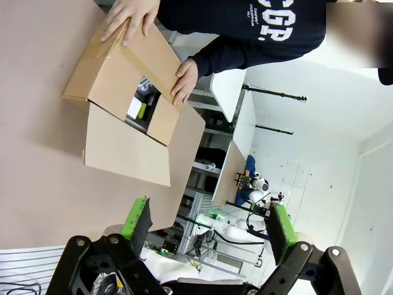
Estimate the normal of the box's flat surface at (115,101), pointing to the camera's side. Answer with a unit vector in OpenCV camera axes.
(0.90, 0.21, -0.38)
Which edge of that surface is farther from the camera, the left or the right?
the right edge
